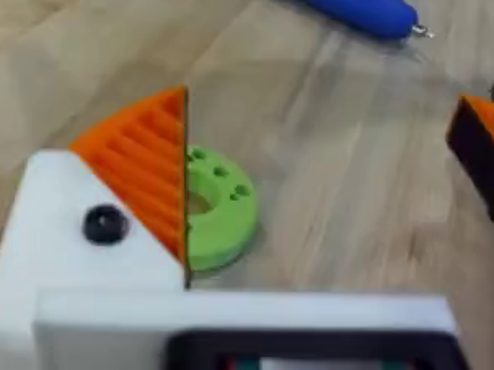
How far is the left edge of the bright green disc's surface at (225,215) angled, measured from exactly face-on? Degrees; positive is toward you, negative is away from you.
15
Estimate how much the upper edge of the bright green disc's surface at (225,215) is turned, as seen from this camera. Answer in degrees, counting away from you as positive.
41
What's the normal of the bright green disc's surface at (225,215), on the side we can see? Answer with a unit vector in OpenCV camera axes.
(0.22, -0.68, -0.70)
